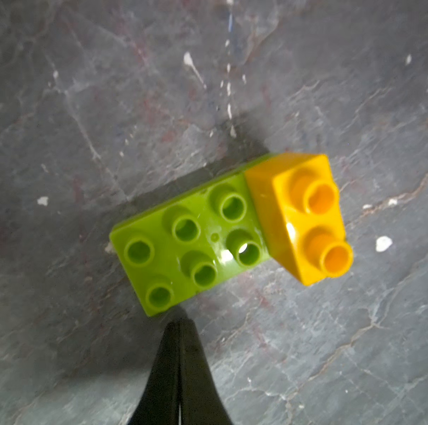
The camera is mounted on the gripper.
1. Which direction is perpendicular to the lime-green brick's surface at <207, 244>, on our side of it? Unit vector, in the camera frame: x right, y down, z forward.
[0.24, 0.16, -0.96]
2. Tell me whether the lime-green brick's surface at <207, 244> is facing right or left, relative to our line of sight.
Right.
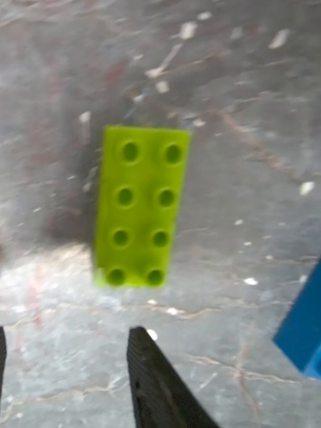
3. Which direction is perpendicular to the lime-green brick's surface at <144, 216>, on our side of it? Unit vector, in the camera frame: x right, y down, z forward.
[0.31, 0.36, -0.88]
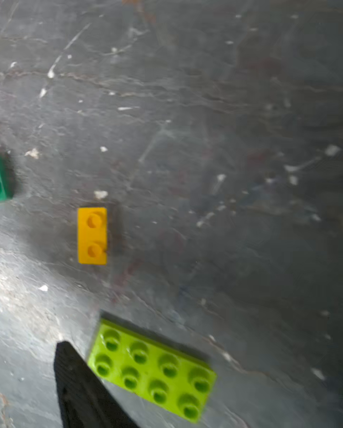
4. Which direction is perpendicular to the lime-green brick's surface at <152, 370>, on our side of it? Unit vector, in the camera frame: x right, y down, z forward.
[0.35, -0.05, -0.94]
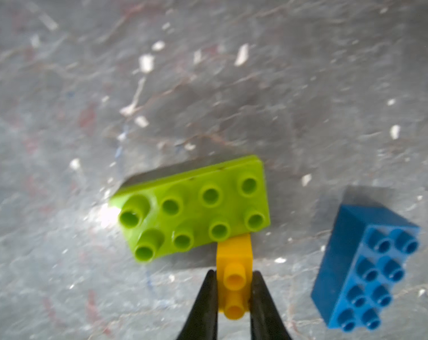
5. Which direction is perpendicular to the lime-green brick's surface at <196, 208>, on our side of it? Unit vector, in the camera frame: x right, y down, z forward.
[0.02, 0.24, -0.97]
